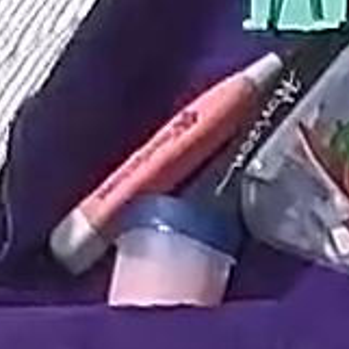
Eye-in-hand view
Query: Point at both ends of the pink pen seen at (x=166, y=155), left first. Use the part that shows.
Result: (x=53, y=257) and (x=284, y=57)
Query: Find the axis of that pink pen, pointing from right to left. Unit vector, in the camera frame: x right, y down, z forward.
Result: [-0.78, 0.63, -0.09]
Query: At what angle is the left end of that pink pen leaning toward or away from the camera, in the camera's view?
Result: 6° toward the camera
